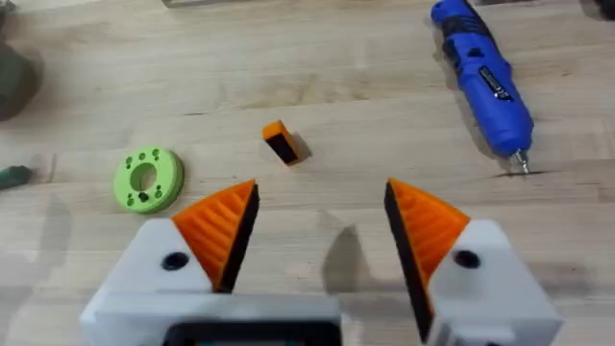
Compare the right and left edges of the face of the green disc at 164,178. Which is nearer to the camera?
the right edge
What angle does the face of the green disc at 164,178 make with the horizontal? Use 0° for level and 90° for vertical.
1°
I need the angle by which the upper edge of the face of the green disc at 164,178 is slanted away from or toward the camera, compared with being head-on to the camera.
away from the camera by 19°
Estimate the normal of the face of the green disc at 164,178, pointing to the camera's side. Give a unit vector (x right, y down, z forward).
[-0.22, -0.29, -0.93]
